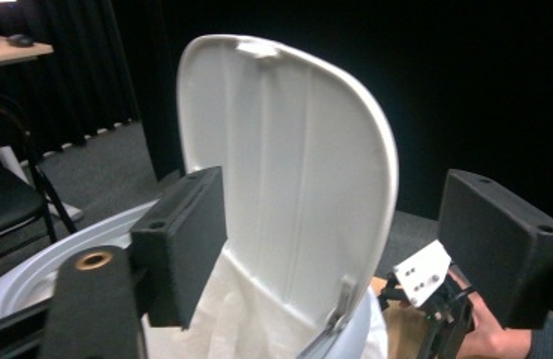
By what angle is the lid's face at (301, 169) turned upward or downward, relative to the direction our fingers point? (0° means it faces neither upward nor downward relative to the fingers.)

8° downward

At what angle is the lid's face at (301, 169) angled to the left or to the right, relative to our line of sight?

46° to the left

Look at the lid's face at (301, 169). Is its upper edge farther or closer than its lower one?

closer

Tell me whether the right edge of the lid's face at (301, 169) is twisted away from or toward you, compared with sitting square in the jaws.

toward me

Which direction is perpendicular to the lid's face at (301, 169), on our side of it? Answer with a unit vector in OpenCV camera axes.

x=-0.73, y=0.32, z=-0.60

